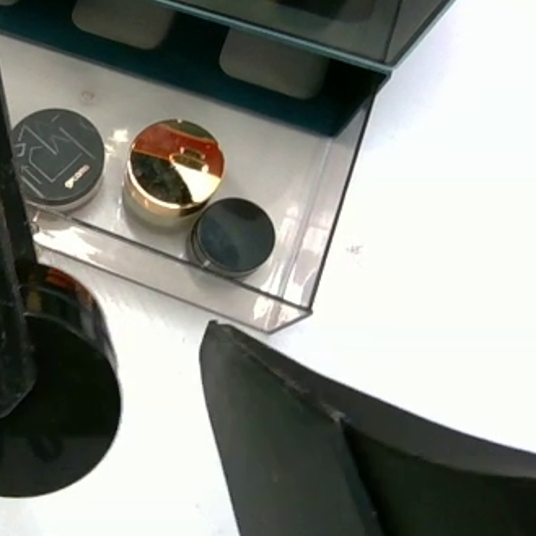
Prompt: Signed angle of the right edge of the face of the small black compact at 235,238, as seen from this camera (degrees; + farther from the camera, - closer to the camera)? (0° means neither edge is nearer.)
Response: 15

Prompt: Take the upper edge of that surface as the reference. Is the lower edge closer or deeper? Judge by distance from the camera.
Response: closer

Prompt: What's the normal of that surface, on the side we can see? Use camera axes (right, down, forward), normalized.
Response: x=0.28, y=-0.25, z=-0.92

